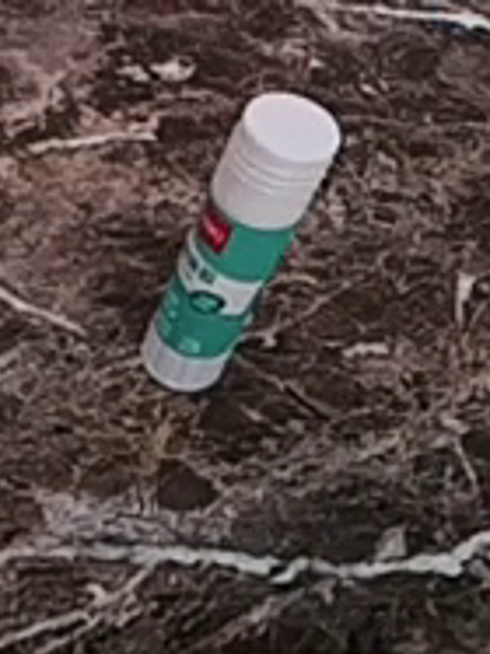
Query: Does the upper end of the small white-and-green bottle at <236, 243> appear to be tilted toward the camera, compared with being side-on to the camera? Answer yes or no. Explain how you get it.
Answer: Ends: upper <310, 101>; lower <169, 388>
Axis, lower to upper (right, down, forward): [0.31, -0.64, -0.70]
Result: Yes
